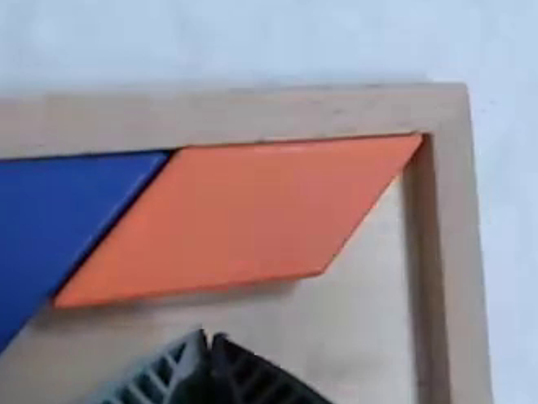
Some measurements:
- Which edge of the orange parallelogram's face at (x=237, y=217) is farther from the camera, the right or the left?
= Right
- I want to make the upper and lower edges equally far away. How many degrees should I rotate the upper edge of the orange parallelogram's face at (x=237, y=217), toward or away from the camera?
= Turn it toward the camera by 3°
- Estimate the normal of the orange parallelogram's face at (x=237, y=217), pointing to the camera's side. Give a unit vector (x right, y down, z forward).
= [0.34, -0.07, -0.94]
